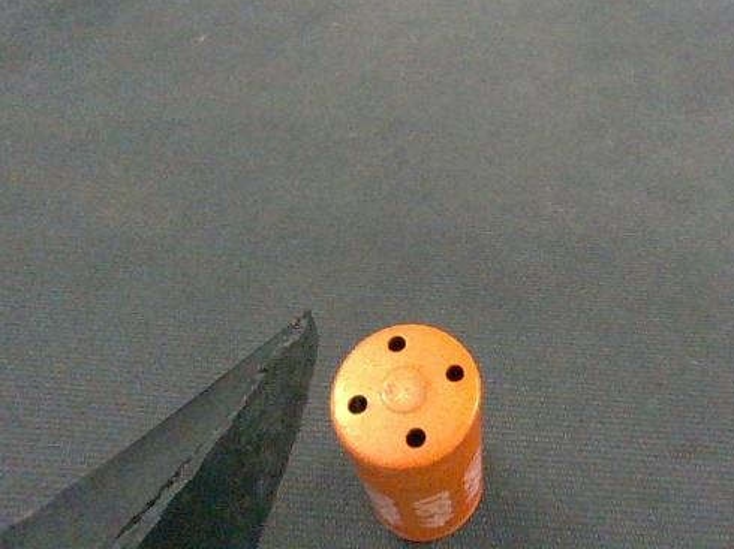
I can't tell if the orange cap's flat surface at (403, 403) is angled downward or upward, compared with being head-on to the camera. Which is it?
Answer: Upward.
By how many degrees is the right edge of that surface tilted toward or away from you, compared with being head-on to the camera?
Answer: Toward me by 6 degrees.
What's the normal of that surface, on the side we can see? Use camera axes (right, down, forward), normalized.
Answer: x=-0.13, y=-0.60, z=-0.79
